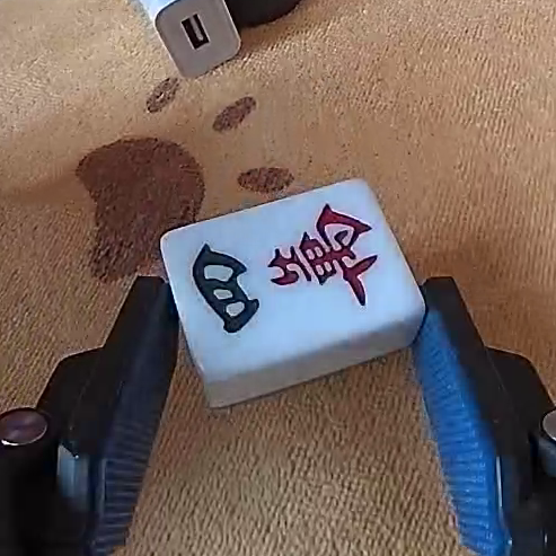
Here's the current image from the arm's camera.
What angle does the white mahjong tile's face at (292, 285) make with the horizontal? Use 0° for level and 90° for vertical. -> 10°
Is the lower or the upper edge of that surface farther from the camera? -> the upper edge
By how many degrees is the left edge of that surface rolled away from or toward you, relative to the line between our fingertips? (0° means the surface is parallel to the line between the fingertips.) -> 1° away from me
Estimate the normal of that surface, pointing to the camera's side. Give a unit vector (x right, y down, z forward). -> (-0.03, -0.42, -0.91)
